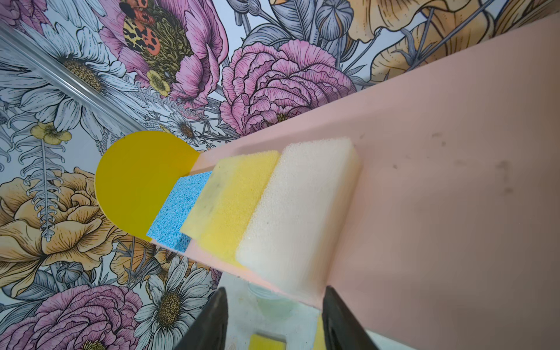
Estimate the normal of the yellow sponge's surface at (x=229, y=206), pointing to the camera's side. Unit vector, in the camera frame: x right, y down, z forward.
(-0.62, -0.53, -0.57)
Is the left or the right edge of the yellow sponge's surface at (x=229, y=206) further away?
The left edge.
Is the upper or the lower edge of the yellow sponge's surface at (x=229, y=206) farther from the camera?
The upper edge.
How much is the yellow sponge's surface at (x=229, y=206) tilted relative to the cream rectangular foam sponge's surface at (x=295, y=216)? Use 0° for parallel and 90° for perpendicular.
11°.
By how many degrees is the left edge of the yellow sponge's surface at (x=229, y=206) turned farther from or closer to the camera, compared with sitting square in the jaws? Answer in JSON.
{"direction": "farther", "degrees": 40}
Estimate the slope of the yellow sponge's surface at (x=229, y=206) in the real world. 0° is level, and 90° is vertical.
2°.
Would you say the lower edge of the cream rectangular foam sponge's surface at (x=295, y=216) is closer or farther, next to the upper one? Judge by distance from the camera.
Closer.
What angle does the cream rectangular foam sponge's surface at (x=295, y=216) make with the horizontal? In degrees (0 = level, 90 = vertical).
9°.
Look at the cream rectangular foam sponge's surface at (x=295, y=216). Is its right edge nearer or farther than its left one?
Nearer.
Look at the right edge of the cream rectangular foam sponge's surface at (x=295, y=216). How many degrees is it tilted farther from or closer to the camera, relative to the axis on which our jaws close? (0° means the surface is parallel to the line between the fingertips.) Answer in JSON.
{"direction": "closer", "degrees": 32}
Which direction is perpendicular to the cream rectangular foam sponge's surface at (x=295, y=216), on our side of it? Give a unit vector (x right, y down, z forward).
(-0.50, -0.50, -0.71)
